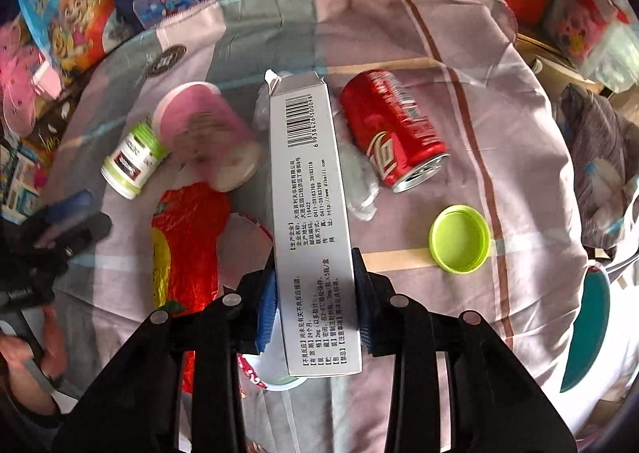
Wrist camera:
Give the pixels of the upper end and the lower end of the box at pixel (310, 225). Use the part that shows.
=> (298, 72) and (324, 376)
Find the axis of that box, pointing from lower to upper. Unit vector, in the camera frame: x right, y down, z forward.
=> (-0.09, -0.99, 0.13)
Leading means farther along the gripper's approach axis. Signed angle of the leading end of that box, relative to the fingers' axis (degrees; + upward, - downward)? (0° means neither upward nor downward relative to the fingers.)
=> 60
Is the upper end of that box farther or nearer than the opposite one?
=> Farther
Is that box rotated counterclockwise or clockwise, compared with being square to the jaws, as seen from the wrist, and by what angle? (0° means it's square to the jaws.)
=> 6° CCW
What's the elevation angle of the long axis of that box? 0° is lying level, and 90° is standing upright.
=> 6°
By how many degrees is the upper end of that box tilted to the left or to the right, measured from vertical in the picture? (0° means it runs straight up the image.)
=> 5° left
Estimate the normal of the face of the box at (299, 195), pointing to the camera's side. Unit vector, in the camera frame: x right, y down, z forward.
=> (-0.19, -0.14, -0.97)
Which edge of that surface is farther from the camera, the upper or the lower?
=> Upper
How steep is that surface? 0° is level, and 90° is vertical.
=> 8°
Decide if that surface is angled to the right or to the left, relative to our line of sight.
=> Left
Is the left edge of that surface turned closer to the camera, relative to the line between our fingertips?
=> No
